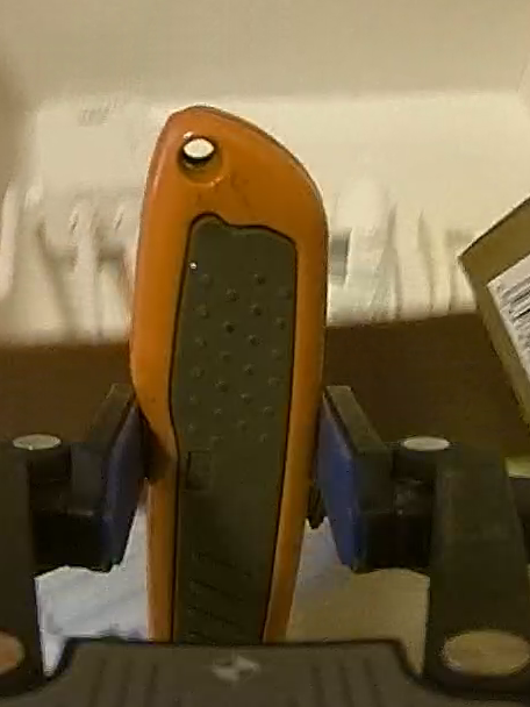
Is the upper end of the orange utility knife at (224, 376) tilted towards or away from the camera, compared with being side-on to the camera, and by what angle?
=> towards by 8 degrees
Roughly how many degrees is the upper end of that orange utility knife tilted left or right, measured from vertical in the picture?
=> right by 2 degrees
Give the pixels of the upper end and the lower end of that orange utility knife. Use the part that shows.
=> (235, 107) and (214, 643)
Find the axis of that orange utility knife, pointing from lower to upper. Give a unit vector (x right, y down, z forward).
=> [0.04, -0.99, -0.10]
